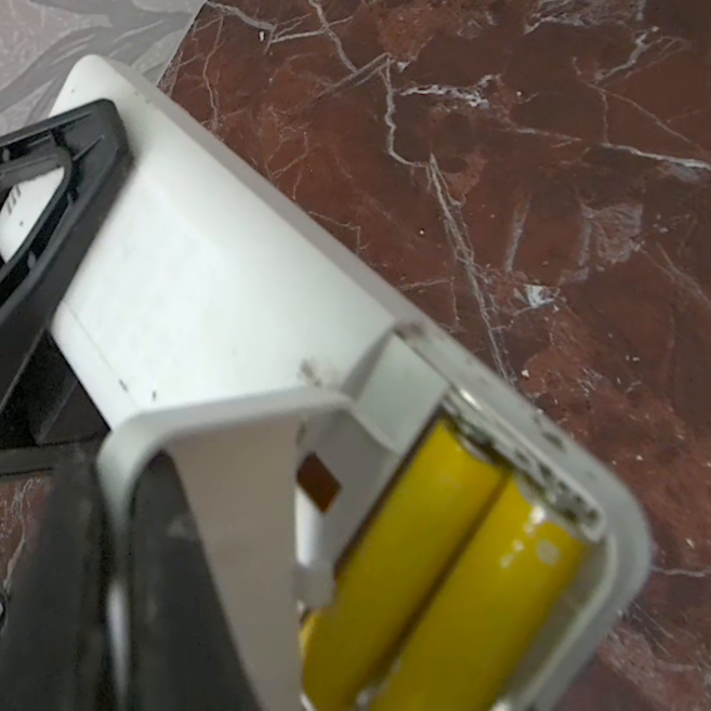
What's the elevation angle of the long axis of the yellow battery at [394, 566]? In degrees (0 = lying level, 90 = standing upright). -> 5°
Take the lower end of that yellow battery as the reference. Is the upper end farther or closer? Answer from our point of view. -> closer
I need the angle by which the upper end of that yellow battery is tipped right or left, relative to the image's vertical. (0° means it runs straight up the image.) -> 33° right
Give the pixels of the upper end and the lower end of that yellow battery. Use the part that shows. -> [473, 442] and [309, 700]
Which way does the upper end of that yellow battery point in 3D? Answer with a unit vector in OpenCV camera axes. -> x=0.55, y=-0.80, z=-0.23
